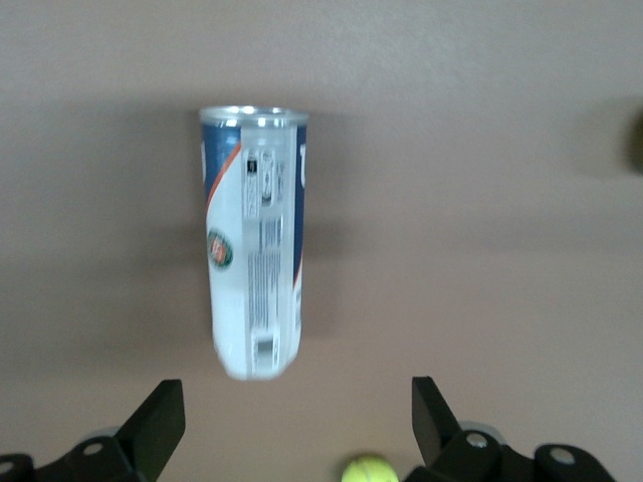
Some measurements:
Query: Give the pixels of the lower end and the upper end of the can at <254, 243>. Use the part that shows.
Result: <258, 380> and <251, 105>
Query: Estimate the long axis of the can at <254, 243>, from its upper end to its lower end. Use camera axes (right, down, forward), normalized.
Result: x=-0.04, y=0.93, z=0.35
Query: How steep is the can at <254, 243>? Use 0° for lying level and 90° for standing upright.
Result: 1°
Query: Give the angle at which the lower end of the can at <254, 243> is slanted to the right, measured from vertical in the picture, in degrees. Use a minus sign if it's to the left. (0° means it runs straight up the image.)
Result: 1
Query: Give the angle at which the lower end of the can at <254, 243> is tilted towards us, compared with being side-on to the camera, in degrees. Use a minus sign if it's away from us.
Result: -24
